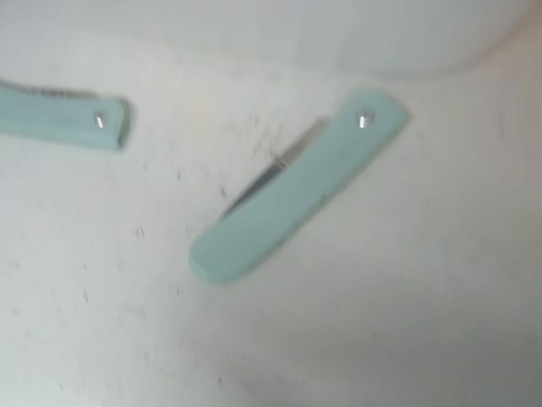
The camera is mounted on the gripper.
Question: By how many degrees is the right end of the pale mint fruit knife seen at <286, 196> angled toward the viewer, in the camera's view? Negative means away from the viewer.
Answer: -20

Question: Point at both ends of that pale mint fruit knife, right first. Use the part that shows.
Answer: <391, 96> and <199, 278>

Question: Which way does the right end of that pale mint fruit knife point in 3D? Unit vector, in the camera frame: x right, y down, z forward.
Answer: x=0.70, y=-0.66, z=0.29

